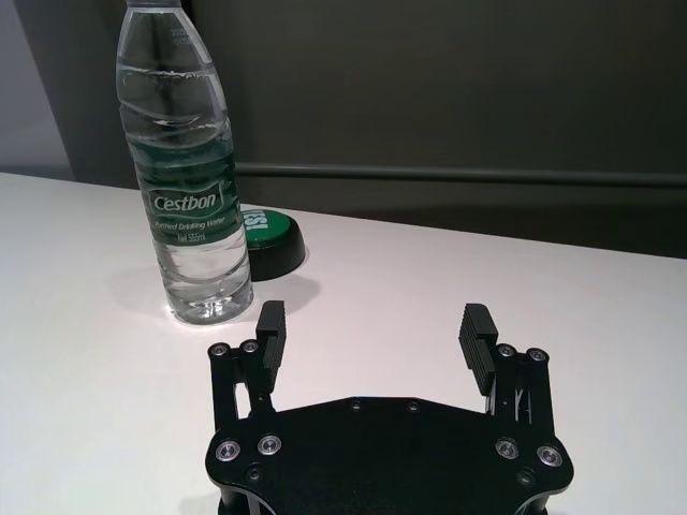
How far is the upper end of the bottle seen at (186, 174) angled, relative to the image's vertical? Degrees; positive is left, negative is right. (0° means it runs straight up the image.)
12
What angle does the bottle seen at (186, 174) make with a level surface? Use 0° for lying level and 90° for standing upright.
89°
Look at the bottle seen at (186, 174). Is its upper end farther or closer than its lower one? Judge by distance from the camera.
Closer
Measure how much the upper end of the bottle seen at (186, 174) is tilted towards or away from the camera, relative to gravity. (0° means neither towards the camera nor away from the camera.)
1° away from the camera
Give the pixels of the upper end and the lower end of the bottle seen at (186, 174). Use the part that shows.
(150, 0) and (217, 321)
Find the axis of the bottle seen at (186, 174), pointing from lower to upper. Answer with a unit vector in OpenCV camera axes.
[-0.02, -0.87, -0.49]
